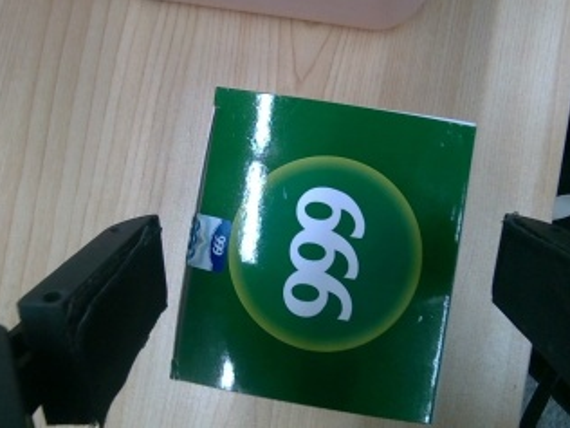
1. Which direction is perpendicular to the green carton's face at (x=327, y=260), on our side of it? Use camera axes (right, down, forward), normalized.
x=-0.05, y=-0.03, z=-1.00
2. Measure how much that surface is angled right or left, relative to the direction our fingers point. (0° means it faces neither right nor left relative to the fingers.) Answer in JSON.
{"direction": "left", "degrees": 3}
